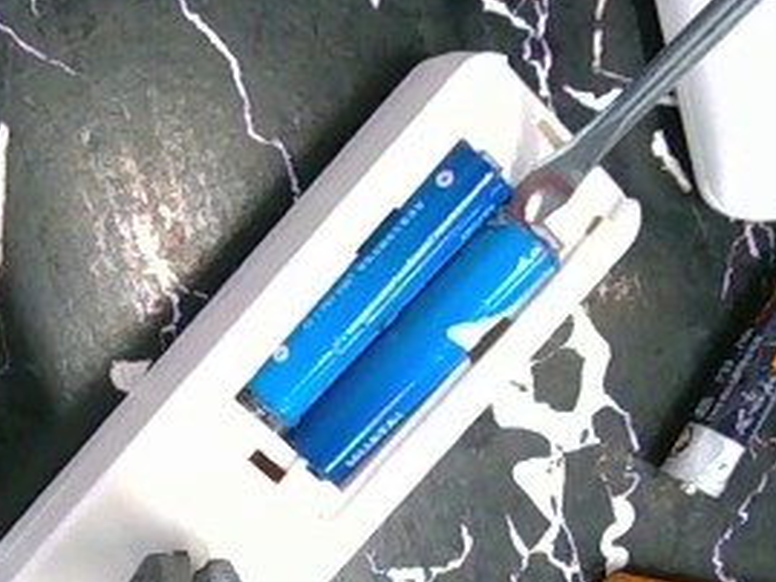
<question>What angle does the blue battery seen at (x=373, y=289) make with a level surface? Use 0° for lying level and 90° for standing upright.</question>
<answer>4 deg</answer>
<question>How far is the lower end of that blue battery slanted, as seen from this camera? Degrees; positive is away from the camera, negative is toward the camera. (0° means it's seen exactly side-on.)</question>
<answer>-4</answer>
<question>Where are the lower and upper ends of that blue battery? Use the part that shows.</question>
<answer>(x=264, y=412) and (x=489, y=159)</answer>
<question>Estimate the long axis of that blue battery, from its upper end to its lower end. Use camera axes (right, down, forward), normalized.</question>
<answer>(-0.66, 0.75, -0.07)</answer>
